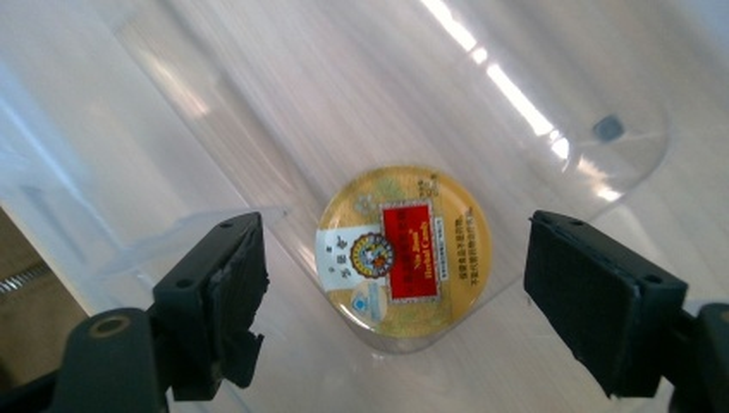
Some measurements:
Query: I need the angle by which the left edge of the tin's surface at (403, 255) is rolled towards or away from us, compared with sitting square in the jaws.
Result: away by 5 degrees
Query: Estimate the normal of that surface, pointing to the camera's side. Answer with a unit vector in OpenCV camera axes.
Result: (-0.08, 0.03, -1.00)
